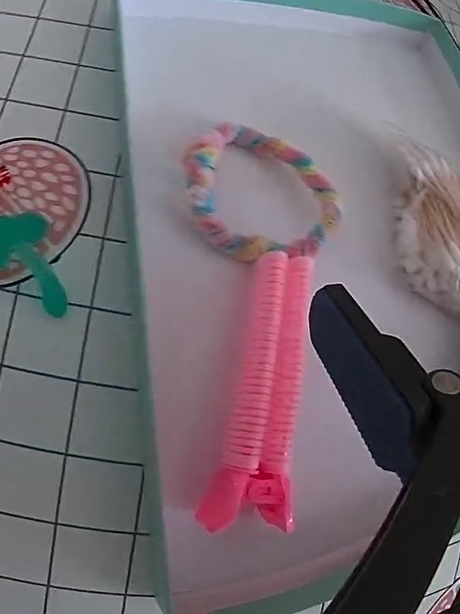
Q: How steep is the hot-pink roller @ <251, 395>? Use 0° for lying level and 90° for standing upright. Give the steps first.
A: Ends: lower <219, 534>; upper <273, 251>
Axis, upper to lower (right, down, forward): (-0.15, 0.97, -0.21)
Up: (0.33, -0.19, -0.92)
Result: 2°
